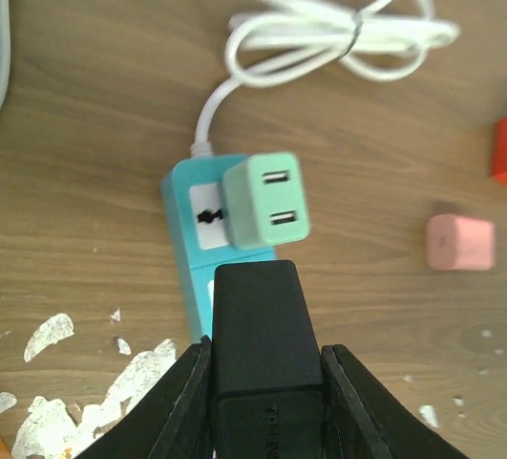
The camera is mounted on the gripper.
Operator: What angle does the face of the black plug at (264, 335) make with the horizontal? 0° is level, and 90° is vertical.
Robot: 57°.
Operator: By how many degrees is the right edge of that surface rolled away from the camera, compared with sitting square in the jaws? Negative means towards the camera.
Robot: 1
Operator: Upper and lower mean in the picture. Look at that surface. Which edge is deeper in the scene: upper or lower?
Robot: Upper.
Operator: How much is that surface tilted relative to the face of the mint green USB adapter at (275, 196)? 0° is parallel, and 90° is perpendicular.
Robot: 56°.
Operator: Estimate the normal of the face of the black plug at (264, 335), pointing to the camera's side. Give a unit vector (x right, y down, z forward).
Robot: [-0.02, -0.85, -0.52]
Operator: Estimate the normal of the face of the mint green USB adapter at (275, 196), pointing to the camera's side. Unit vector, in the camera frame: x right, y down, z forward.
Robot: [0.36, -0.09, -0.93]
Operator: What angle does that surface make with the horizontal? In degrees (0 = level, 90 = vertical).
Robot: 2°.
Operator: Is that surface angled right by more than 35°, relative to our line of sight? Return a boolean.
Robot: False
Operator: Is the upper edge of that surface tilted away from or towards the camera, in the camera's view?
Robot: Away.
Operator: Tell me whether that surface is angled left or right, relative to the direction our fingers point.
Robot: Right.
